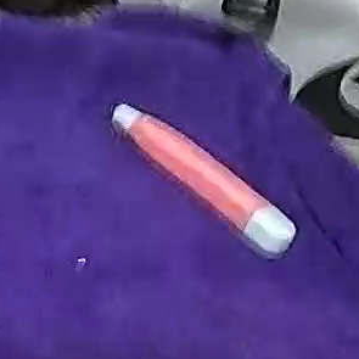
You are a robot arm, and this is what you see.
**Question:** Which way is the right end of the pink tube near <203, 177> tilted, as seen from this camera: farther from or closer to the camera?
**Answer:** Closer to the camera

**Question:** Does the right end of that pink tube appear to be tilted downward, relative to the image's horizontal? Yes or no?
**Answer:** Yes

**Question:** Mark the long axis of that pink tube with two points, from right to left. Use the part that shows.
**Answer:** <288, 248> and <115, 110>

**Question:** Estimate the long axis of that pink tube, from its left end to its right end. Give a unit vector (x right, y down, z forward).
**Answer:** [0.70, 0.56, -0.45]

